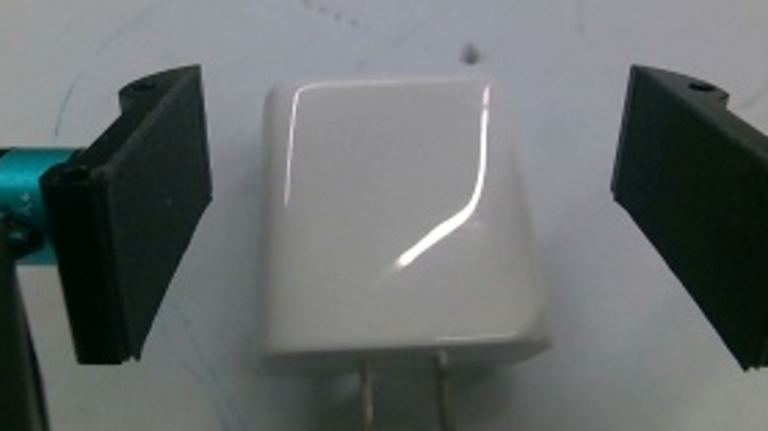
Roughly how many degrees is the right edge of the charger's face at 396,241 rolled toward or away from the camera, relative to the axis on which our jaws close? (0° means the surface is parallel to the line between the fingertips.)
1 deg away from the camera
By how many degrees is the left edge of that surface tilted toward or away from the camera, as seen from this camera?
4 deg toward the camera
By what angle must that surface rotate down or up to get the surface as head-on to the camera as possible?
turn it 17 deg down
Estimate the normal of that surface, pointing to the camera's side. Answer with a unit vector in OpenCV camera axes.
[0.06, -0.33, -0.94]
